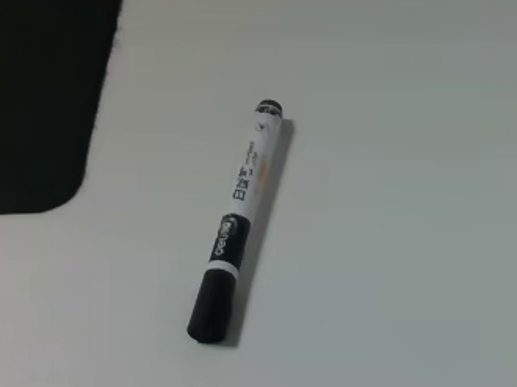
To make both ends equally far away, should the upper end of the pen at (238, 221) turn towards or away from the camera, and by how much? Turn it towards the camera by 36°
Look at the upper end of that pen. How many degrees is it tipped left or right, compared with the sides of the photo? Right by 17°
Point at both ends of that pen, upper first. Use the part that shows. (275, 101) and (201, 342)
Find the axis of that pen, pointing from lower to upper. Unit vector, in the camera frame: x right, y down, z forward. [0.23, -0.76, 0.61]
